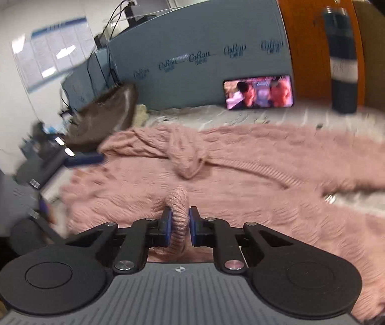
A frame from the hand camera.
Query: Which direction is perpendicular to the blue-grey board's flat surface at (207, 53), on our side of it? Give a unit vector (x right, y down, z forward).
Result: [-0.33, 0.58, -0.75]
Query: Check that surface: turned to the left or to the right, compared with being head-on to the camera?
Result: left
